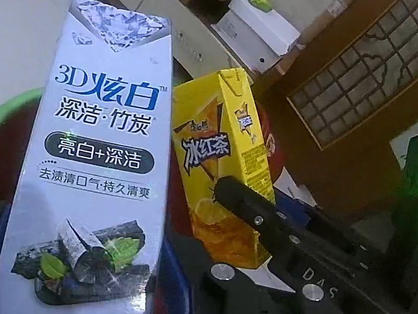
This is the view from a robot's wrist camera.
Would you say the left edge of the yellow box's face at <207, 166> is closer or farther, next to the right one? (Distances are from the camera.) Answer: Farther
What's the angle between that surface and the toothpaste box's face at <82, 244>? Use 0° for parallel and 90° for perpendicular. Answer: 67 degrees
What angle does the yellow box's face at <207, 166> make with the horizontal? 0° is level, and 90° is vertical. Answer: 84 degrees
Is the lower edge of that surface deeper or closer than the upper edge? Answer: Deeper
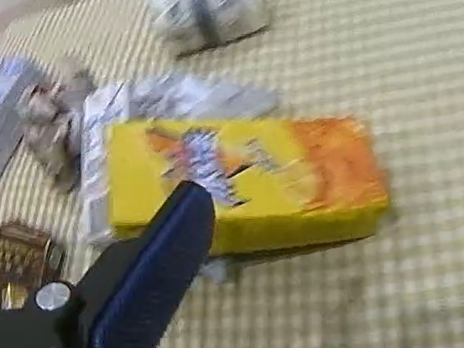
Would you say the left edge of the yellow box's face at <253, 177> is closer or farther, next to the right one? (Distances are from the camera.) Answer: Closer
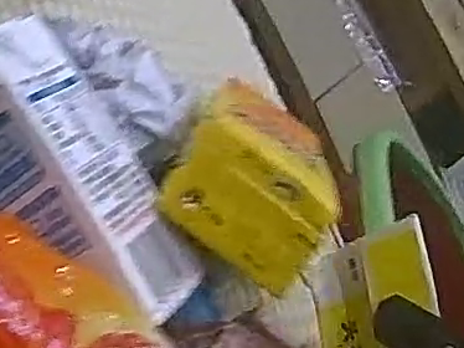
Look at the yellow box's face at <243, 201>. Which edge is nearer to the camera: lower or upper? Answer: Upper
